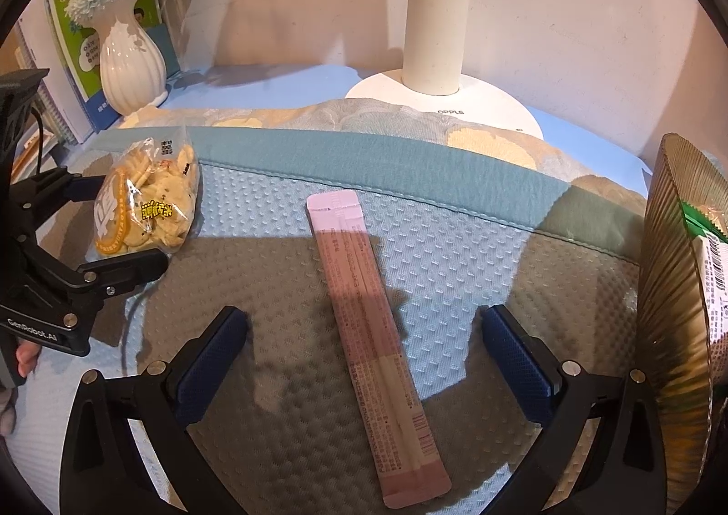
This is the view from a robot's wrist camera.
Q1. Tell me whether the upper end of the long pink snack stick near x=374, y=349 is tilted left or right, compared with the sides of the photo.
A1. left

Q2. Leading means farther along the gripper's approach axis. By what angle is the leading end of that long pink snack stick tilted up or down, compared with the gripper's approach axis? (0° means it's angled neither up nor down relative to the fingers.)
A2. 39 degrees up

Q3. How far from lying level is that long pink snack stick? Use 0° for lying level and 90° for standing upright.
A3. 0 degrees

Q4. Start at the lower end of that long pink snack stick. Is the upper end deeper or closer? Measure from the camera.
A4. deeper

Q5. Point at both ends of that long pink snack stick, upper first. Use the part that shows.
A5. x=328, y=190 and x=424, y=501

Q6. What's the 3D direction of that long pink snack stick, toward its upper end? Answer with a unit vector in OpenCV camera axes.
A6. [-0.27, -0.83, 0.48]

